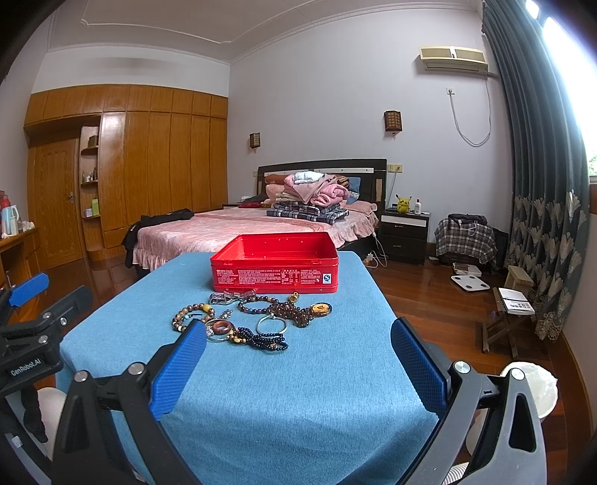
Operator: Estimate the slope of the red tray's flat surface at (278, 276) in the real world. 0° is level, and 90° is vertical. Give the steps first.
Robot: Normal (right, down, forward): (-0.03, 0.23, -0.97)
Up: (-0.02, -0.97, -0.26)
Result: 89°
